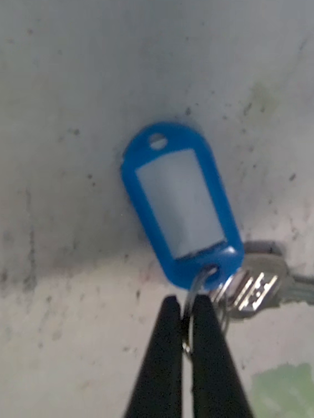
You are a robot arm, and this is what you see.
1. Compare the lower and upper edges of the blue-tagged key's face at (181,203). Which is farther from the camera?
the lower edge
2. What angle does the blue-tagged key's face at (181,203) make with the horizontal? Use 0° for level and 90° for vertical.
5 degrees
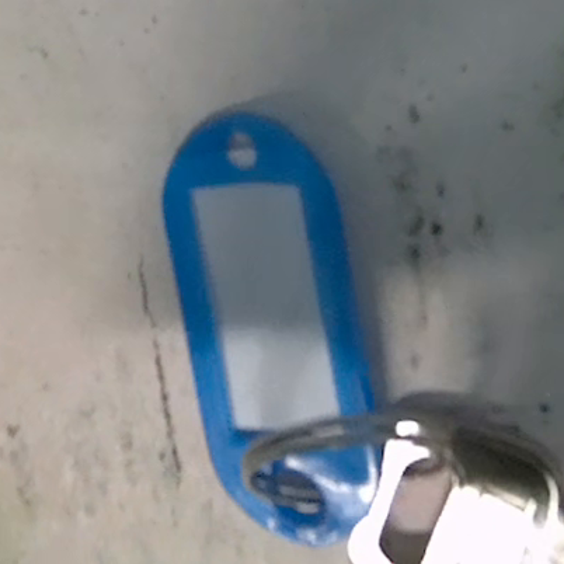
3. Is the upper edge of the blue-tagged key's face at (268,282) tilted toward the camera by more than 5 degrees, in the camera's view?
yep
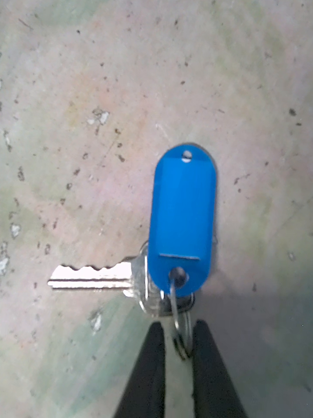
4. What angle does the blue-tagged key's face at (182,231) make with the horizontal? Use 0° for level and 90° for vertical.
5 degrees
